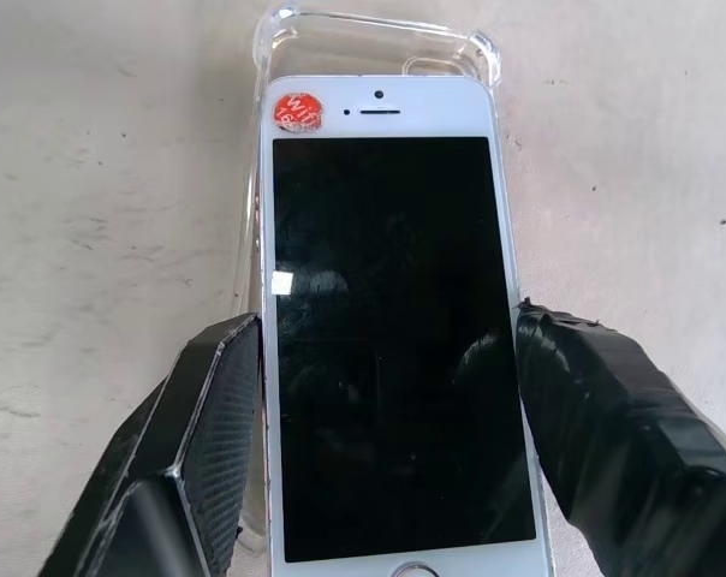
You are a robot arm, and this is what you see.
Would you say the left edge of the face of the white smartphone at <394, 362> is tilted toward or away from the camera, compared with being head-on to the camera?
Toward the camera.

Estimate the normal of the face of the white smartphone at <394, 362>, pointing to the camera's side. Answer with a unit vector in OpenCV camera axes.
[0.08, -0.22, -0.97]

